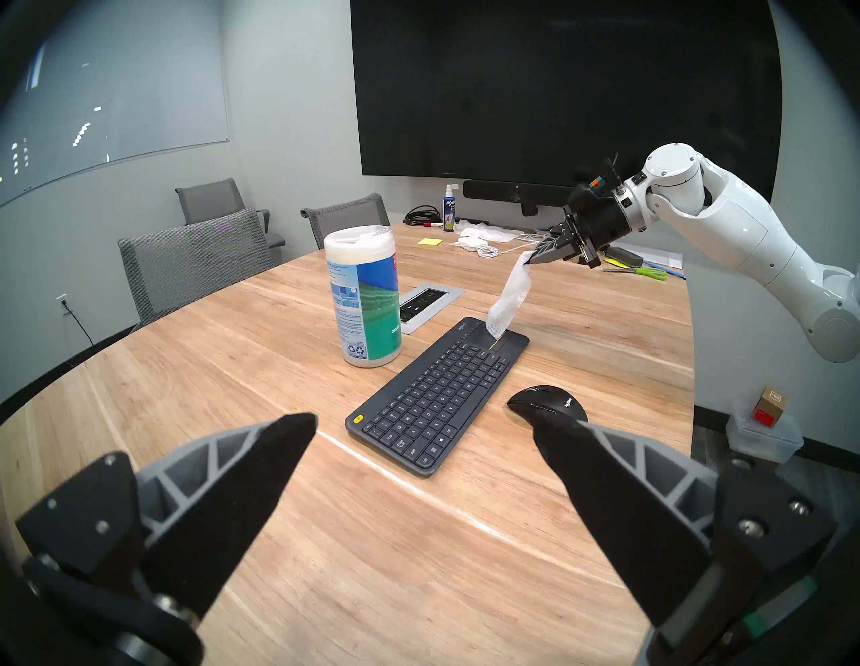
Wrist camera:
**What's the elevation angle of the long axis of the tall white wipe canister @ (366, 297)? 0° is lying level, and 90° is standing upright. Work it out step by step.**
Ends: lower (374, 366); upper (359, 226)
Axis, upper to lower (right, down, forward): (0.01, 0.87, 0.50)
Up: (-0.01, -0.86, -0.52)
Result: 89°

